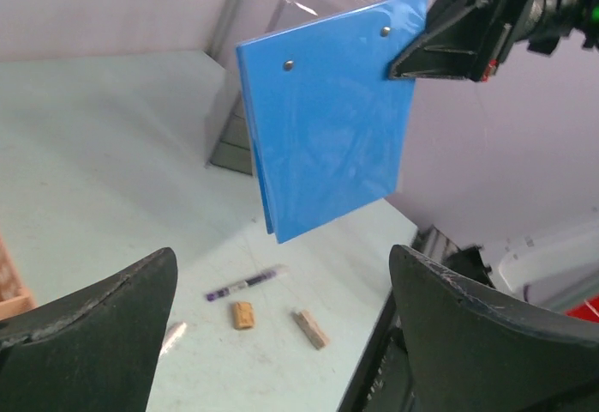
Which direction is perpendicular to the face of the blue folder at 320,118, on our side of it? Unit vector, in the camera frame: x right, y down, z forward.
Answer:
[0.41, 0.61, -0.68]
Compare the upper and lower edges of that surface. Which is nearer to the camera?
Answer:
Upper.
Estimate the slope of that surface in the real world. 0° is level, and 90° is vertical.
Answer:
79°.
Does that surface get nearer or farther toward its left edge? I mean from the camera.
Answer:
Nearer.
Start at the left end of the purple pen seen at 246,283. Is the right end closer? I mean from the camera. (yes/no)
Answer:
No.
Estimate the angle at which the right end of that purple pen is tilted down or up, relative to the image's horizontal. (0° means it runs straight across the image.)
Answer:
22° up.
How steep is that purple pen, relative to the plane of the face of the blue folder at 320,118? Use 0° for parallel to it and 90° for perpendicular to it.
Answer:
21°.
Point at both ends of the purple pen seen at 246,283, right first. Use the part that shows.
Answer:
285,267 and 206,299
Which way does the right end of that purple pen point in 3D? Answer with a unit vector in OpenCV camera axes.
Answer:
[0.62, -0.14, 0.77]
